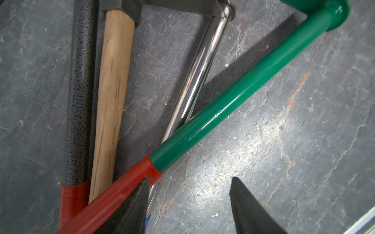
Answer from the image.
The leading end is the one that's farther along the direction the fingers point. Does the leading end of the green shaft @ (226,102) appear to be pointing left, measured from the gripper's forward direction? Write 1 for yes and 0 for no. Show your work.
Ends: right (340,5); left (153,165)
Axis, left to right (right, down, forward): x=0.78, y=-0.62, z=0.03
Fingers: x=0.01, y=-0.47, z=0.88
Result: 0

